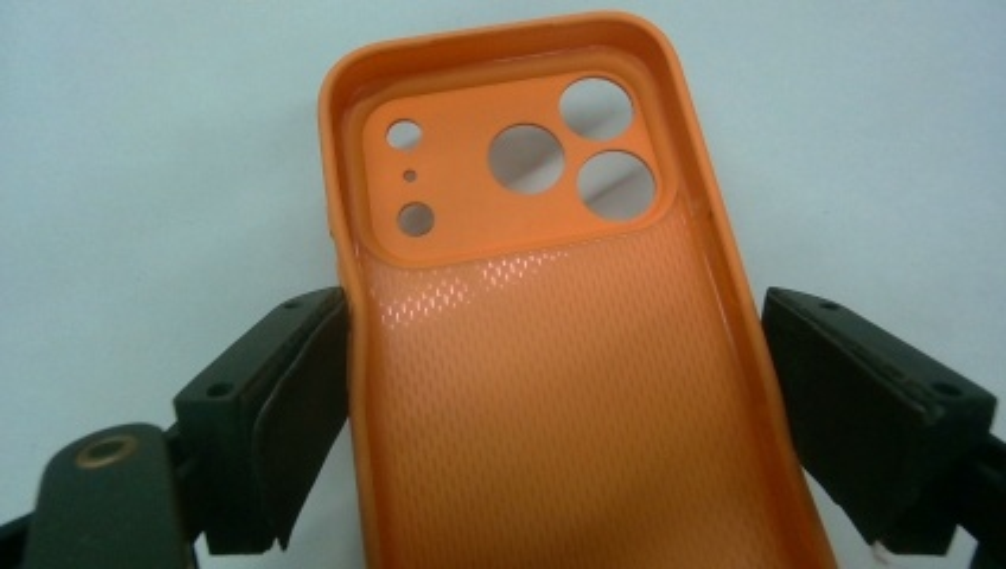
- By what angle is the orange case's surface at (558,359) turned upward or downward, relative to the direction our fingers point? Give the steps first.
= Normal (right, down, forward): [-0.02, -0.28, -0.96]
Fingers: [0.00, -0.32, 0.95]
Result: upward by 35°
